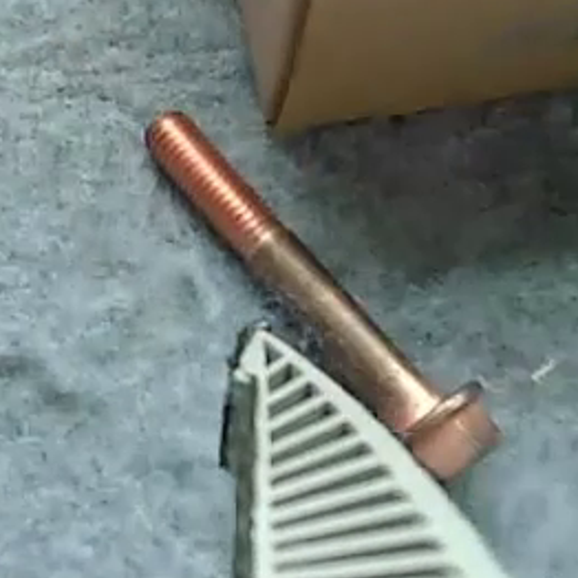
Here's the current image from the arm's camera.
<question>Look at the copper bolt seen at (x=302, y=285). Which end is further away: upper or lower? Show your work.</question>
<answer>Ends: lower (x=466, y=468); upper (x=155, y=121)
Axis, upper to lower (right, down, forward): (0.64, 0.75, -0.18)
Result: upper</answer>
